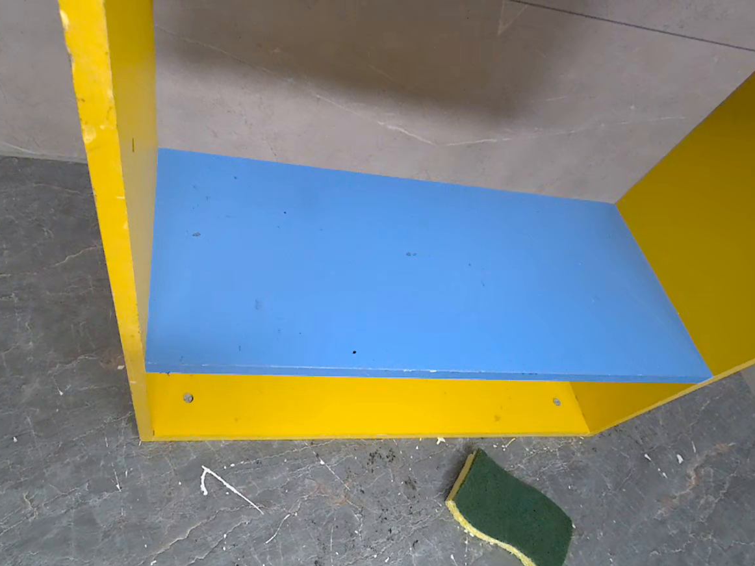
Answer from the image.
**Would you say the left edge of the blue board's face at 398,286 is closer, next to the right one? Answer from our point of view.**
yes

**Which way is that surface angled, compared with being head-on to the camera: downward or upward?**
upward

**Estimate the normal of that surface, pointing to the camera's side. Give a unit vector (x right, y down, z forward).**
x=0.37, y=-0.61, z=-0.70

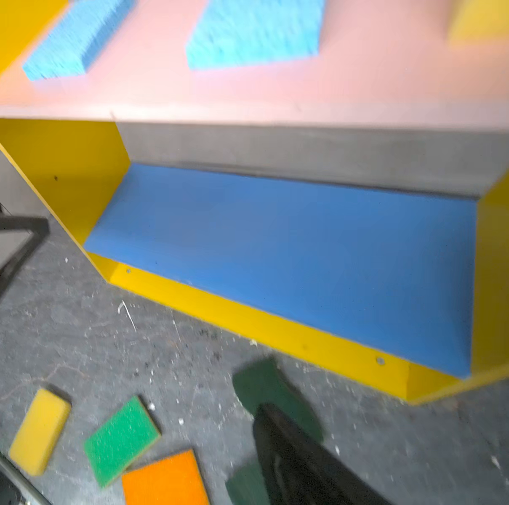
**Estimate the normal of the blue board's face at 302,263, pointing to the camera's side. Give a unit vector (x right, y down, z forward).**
x=0.01, y=-0.52, z=-0.85

